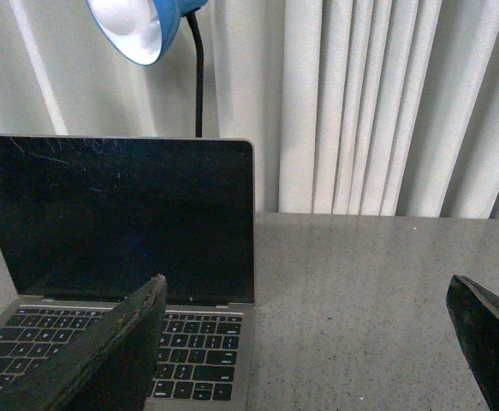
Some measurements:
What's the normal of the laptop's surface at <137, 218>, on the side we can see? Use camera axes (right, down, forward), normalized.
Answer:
(-0.08, 0.48, -0.87)
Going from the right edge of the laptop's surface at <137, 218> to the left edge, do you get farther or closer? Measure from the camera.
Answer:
farther
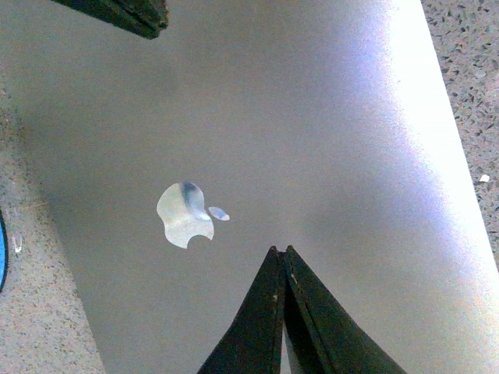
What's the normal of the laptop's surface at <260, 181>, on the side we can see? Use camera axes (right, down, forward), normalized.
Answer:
(-0.42, 0.16, -0.90)
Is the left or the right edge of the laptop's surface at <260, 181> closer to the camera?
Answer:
right
